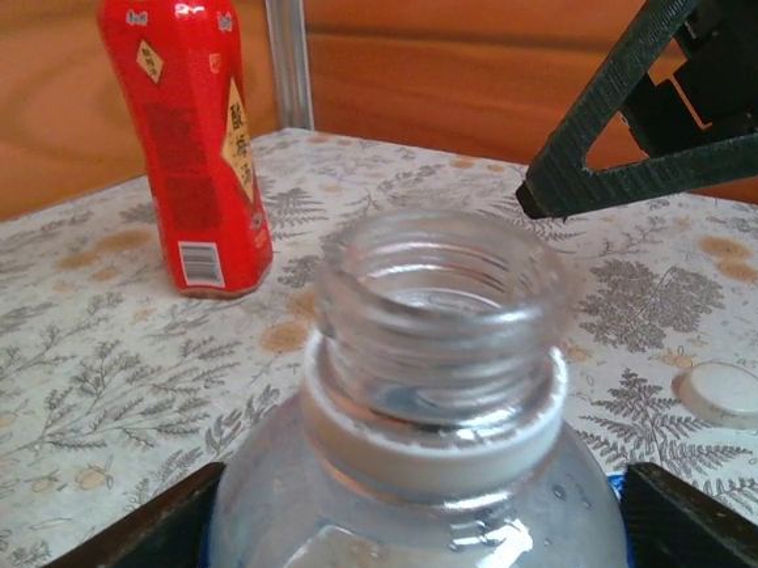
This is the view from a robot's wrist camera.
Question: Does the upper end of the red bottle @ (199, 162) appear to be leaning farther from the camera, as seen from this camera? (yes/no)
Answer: No.

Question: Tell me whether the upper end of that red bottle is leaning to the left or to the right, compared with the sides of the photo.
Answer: Left.

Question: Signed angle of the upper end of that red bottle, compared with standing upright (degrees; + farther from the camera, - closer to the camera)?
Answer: 0

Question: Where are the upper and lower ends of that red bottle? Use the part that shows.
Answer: (162, 0) and (230, 298)

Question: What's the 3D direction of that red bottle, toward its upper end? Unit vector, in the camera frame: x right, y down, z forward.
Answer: [-0.03, -0.86, -0.51]

